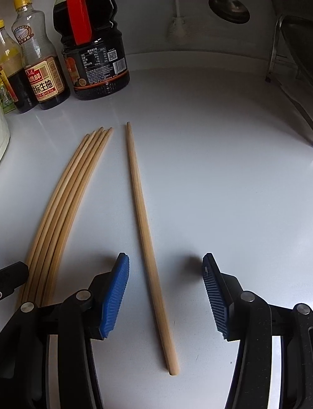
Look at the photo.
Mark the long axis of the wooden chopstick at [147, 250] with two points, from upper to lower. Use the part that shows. [128, 122] and [175, 375]
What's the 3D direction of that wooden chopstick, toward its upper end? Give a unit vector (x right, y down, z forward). [-0.18, -0.83, 0.53]
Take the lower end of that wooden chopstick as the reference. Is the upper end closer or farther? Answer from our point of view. farther
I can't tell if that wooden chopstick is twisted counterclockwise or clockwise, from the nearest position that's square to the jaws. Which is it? counterclockwise
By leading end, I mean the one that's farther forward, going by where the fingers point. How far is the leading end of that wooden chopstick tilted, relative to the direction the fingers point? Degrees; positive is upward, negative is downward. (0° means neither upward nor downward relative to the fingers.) 46
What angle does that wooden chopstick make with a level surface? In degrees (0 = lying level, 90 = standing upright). 1°
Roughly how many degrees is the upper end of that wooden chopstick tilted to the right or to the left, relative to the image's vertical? to the left by 10°
